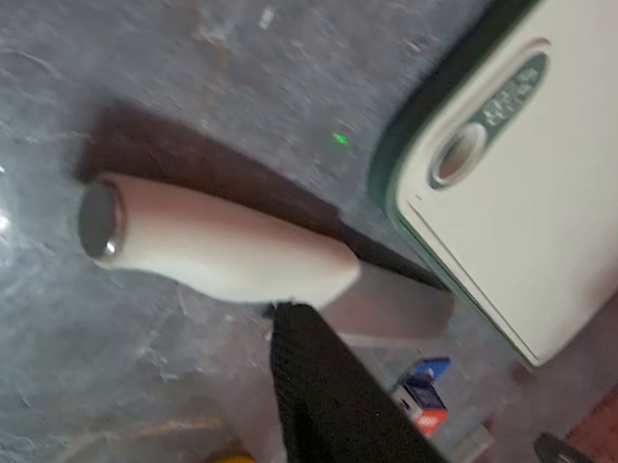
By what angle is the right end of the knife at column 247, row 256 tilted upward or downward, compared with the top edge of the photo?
20° down
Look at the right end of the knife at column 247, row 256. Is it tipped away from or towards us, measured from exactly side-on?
Away
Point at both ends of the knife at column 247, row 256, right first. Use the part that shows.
column 451, row 329 and column 82, row 197
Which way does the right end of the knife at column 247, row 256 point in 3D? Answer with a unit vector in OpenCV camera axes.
(0.38, 0.16, 0.91)
